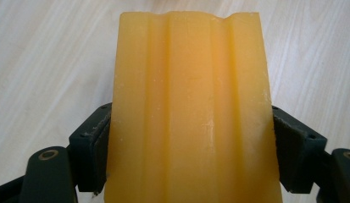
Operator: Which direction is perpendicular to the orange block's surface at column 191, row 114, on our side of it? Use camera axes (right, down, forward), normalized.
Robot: [0.01, -0.18, -0.98]
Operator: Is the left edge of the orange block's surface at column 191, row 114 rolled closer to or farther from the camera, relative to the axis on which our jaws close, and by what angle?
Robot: farther by 1 deg
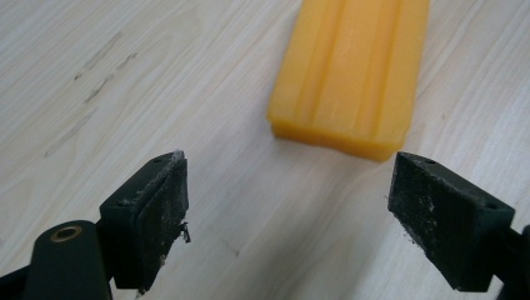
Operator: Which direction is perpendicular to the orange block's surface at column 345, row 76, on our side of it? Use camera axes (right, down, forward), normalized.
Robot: [-0.12, -0.29, -0.95]
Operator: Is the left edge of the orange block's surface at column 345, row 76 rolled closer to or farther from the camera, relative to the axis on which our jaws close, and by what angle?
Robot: farther by 7 deg
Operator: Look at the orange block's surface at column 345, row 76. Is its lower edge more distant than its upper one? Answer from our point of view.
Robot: no
